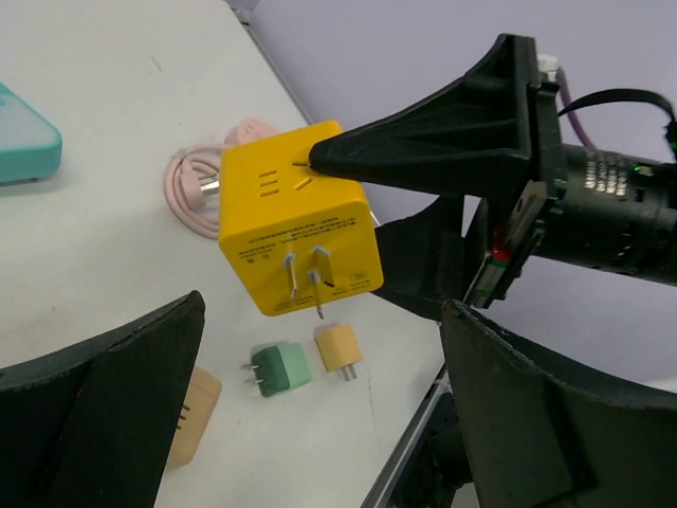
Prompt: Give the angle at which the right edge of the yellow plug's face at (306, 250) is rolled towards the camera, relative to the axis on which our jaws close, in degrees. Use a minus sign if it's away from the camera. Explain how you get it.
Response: Normal (right, down, forward): x=0.15, y=0.71, z=-0.69
Line between the fingertips: x=1.00, y=0.01, z=0.00
Result: -9

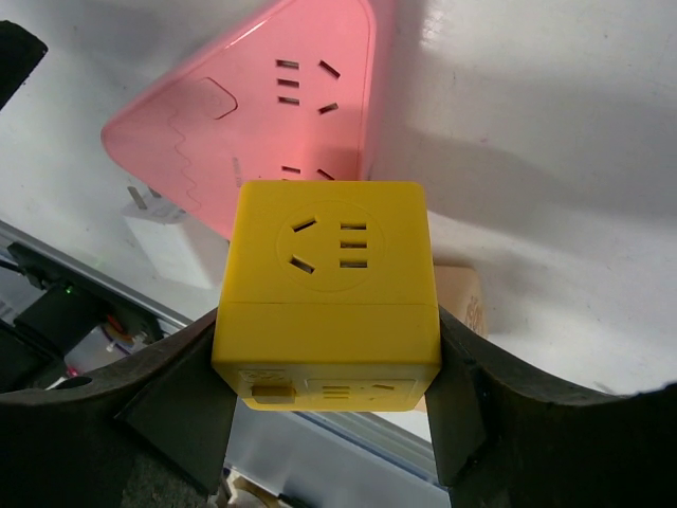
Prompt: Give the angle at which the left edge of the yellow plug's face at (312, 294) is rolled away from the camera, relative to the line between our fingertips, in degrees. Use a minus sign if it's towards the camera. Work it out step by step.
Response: Normal (right, down, forward): x=-0.01, y=-0.51, z=-0.86
Line between the fingertips: x=1.00, y=0.00, z=-0.03
Result: -1

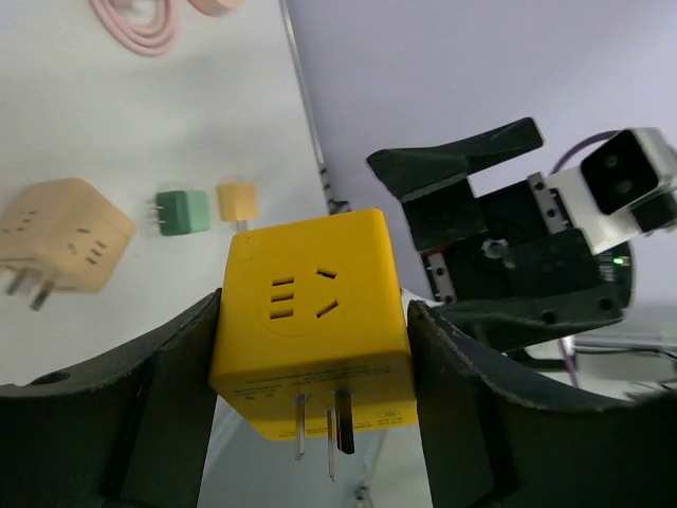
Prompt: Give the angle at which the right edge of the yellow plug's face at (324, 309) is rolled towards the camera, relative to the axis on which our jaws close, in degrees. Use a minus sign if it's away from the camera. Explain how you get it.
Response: Normal (right, down, forward): x=-0.15, y=-0.64, z=-0.75
Line between the fingertips: x=1.00, y=0.01, z=0.00
Result: 9

